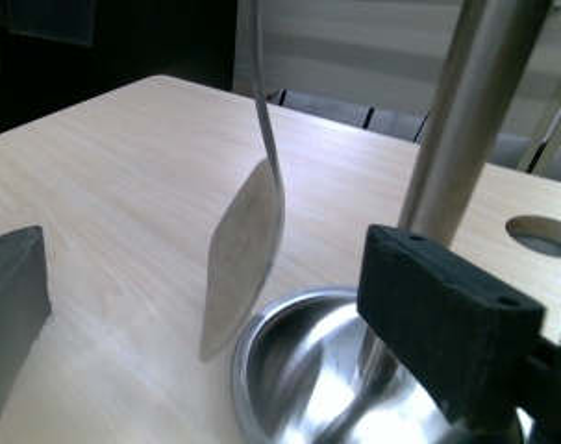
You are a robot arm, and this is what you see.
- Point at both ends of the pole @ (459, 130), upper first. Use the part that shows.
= (513, 0) and (416, 237)
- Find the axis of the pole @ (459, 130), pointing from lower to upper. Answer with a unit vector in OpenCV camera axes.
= [0.10, -0.80, -0.60]
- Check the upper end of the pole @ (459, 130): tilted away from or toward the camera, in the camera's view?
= Toward
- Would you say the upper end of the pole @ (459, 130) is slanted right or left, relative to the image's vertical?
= Right
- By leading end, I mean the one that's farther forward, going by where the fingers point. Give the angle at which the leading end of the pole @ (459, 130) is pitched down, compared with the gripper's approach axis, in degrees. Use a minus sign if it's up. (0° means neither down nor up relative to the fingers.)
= 71
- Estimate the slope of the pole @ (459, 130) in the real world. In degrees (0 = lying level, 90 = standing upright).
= 87°
